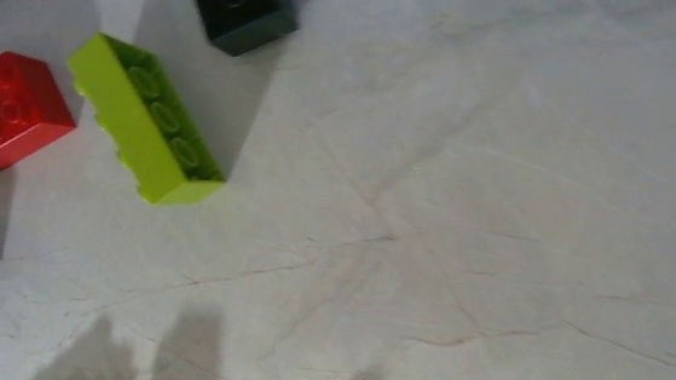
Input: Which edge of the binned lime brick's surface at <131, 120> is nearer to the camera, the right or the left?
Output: Right
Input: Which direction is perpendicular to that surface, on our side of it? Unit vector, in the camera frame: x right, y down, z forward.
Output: [-0.27, 0.00, -0.96]
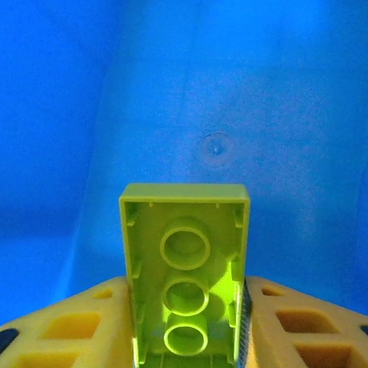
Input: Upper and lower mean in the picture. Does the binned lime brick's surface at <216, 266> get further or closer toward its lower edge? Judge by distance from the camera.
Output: Further
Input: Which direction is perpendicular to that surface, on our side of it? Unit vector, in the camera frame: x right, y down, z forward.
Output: [-0.06, 0.31, -0.95]
